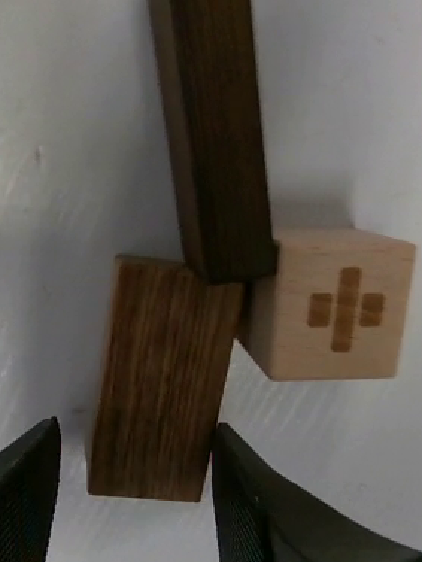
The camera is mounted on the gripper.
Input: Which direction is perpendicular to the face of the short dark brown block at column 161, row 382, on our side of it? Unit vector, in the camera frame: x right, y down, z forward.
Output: [0.20, 0.15, -0.97]
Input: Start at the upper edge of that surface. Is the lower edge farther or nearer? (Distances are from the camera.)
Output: Farther.
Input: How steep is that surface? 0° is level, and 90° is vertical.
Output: 3°.
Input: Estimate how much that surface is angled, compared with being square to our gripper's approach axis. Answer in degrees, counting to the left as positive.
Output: -9
